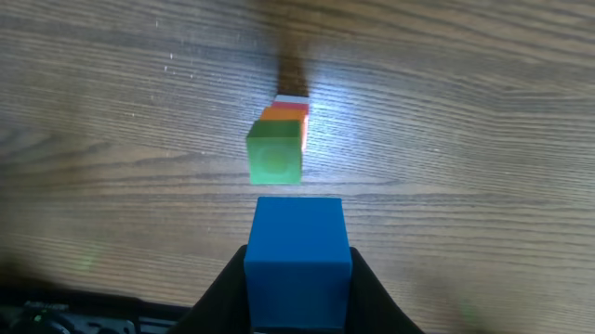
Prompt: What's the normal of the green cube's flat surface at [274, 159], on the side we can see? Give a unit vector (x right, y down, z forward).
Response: x=-0.09, y=0.42, z=-0.91

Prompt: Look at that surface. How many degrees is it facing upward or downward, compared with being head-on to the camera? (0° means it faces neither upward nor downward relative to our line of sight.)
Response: down by 23°

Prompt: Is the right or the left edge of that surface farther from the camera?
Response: left

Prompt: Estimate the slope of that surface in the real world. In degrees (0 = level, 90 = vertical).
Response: 2°

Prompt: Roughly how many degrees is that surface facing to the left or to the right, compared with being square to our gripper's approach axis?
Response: left by 1°

